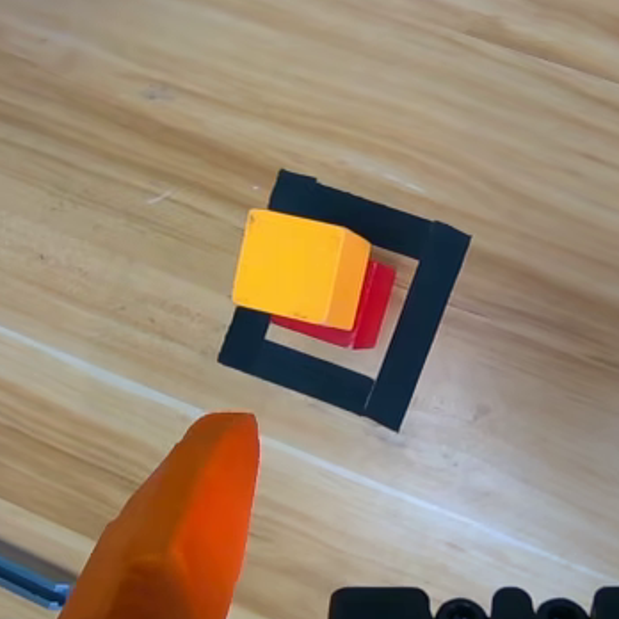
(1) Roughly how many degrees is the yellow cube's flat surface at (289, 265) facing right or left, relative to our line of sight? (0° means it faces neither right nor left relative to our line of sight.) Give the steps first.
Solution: Normal (right, down, forward): x=-0.34, y=-0.04, z=-0.94
Result: Left by 22 degrees.
